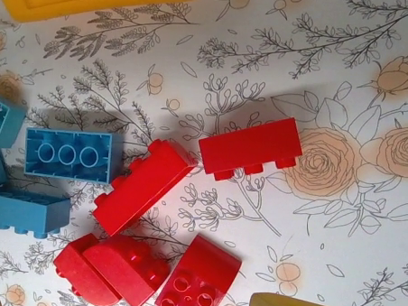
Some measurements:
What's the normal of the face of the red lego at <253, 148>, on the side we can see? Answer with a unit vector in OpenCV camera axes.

(-0.14, 0.02, -0.99)

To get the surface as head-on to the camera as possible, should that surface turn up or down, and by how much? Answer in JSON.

{"turn": "none", "degrees": 0}

